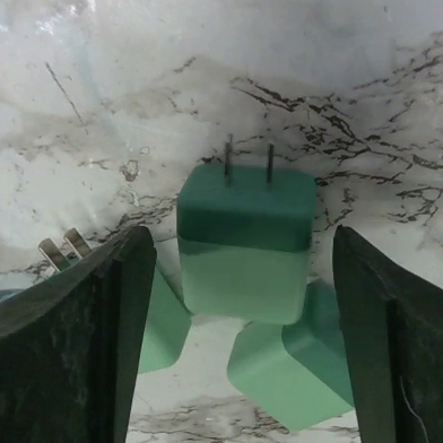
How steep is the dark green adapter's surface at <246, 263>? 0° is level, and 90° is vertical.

1 deg.

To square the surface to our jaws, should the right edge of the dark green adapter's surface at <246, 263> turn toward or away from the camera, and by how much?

Turn it 10 deg away from the camera.

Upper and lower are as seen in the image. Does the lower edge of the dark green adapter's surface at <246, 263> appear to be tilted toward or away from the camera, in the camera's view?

Away.

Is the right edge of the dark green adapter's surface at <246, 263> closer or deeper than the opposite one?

Closer.

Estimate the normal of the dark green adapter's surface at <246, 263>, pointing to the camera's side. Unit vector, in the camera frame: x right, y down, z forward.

x=-0.24, y=0.56, z=-0.79

